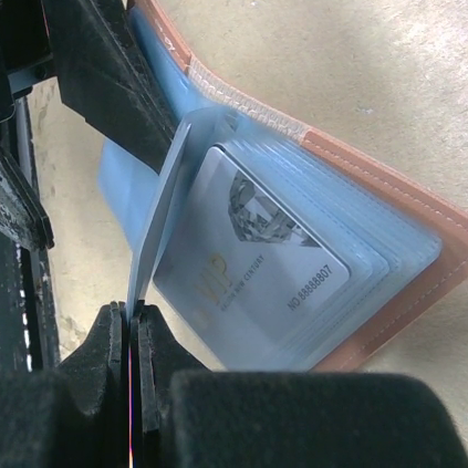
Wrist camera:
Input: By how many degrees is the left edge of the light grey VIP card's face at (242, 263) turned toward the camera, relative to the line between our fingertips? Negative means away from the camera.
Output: -44
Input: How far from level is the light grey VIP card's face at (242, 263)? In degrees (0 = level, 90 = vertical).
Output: 25°.
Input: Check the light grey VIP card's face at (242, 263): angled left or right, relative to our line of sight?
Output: Left.
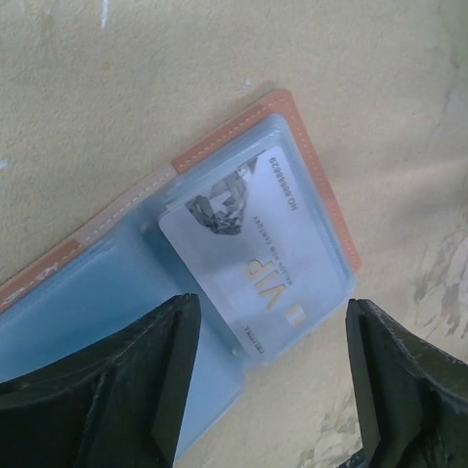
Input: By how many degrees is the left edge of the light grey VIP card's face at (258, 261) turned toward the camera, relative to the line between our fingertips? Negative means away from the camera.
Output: 32
